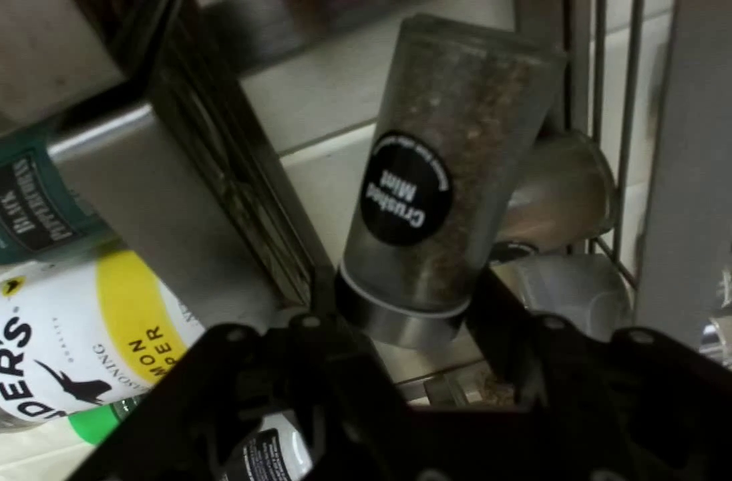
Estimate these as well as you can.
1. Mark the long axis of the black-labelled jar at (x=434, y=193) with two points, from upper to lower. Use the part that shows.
(x=489, y=28) and (x=385, y=342)
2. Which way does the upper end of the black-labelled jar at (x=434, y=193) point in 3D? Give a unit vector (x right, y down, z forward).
x=0.24, y=-0.88, z=-0.42
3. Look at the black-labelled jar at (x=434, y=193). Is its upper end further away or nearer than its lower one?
nearer
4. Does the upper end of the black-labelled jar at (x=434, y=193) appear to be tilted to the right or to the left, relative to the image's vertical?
right
